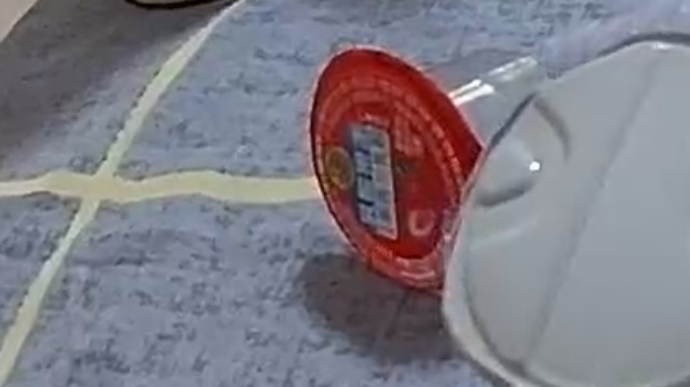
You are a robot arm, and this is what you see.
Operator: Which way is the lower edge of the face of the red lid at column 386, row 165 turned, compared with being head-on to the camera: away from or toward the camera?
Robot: away from the camera
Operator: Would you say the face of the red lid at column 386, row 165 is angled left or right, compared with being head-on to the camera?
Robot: left
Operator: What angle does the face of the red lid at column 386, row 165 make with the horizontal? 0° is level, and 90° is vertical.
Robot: 73 degrees
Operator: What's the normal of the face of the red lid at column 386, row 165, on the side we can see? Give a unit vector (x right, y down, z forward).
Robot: x=-0.70, y=0.39, z=-0.60
